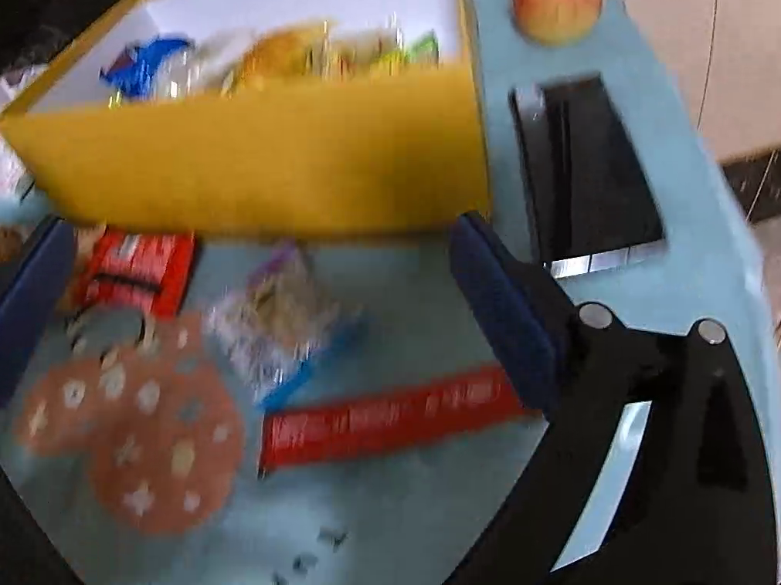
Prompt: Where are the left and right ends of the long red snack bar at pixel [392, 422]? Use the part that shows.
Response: [255, 442] and [525, 382]

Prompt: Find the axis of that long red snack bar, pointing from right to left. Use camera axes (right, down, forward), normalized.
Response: (-0.96, 0.25, 0.07)

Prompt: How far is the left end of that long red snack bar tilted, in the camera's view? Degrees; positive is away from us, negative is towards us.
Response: 7

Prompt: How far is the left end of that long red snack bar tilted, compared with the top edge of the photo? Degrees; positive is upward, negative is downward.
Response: -12

